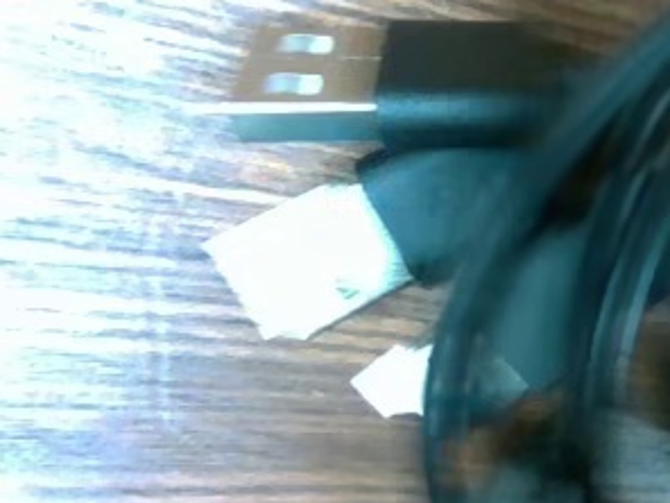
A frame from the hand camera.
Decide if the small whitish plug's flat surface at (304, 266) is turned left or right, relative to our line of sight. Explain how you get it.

Normal (right, down, forward): [-0.10, 0.37, -0.92]
Result: Left

